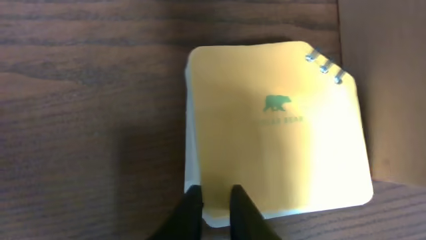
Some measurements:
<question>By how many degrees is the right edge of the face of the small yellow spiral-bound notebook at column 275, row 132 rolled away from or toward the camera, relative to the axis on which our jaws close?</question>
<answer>4° away</answer>
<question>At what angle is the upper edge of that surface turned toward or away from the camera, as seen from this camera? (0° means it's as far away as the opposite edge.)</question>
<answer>6° away</answer>
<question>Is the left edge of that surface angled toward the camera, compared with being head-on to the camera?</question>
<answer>yes</answer>
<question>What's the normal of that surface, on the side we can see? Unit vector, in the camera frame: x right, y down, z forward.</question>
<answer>(0.07, -0.16, -0.98)</answer>
